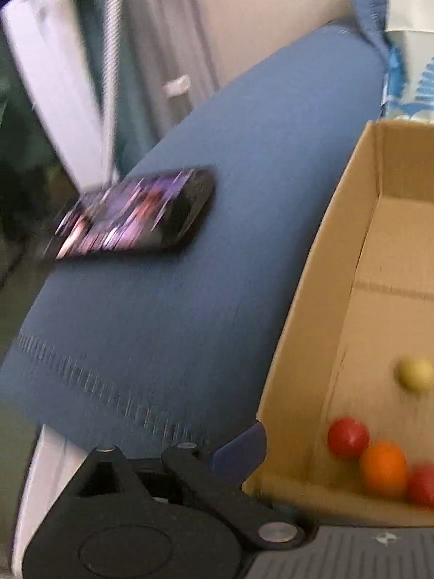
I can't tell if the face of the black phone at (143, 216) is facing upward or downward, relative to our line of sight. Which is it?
up
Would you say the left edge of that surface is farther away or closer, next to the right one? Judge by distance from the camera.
farther away
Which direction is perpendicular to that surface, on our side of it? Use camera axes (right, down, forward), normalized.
x=-0.33, y=-0.58, z=-0.74
